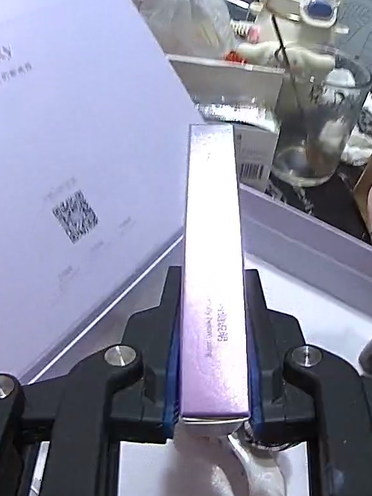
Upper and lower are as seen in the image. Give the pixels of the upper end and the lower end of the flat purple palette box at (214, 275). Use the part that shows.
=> (214, 123) and (214, 425)
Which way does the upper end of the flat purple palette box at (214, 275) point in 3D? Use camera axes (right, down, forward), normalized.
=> (0.04, -0.86, 0.51)
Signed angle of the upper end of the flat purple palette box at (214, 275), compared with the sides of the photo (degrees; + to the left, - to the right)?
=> 0
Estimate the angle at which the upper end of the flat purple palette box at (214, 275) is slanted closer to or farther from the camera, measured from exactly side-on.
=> 31 degrees farther
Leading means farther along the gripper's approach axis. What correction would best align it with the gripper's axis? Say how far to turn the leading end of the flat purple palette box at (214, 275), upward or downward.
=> turn it 34 degrees down
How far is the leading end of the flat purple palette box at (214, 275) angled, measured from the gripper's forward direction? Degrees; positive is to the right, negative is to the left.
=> 1
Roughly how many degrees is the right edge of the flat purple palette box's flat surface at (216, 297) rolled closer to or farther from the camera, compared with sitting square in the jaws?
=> 0 degrees
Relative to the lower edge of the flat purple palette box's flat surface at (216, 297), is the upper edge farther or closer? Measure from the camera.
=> farther
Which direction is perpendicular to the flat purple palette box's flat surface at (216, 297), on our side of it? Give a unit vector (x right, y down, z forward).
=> (-0.03, -0.52, -0.86)
